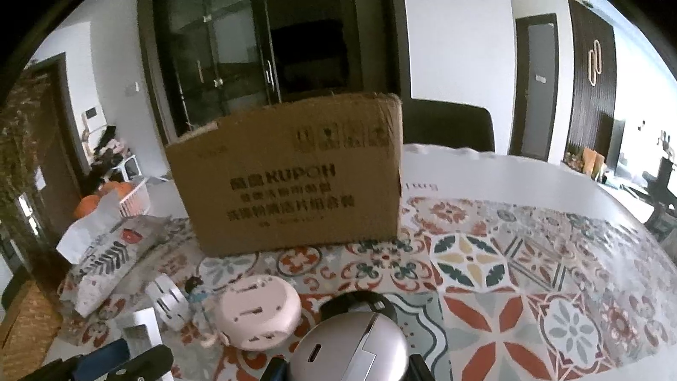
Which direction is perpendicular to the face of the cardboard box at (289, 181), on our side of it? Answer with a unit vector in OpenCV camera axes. x=-0.03, y=0.44, z=-0.90
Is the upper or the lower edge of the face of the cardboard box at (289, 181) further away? Lower
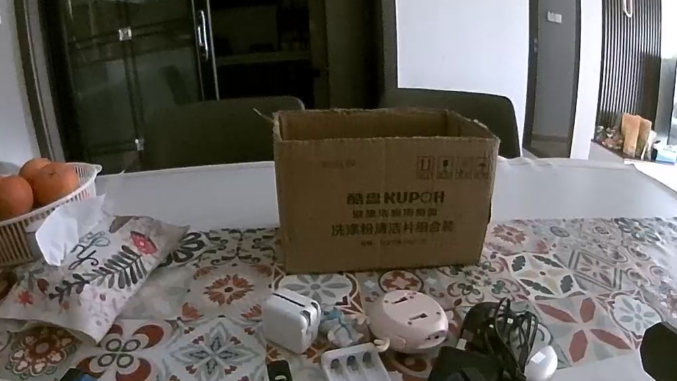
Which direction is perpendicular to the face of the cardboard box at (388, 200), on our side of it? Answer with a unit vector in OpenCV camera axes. x=0.15, y=0.39, z=-0.91
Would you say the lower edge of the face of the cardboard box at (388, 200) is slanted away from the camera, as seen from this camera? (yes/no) Yes
